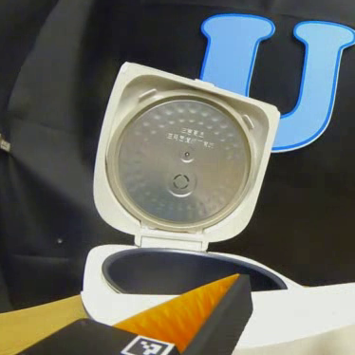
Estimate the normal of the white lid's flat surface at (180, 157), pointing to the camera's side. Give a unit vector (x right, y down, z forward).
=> x=0.26, y=0.25, z=-0.93
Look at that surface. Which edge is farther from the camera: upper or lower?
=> The lower edge.
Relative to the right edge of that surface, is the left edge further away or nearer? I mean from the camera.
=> Nearer.
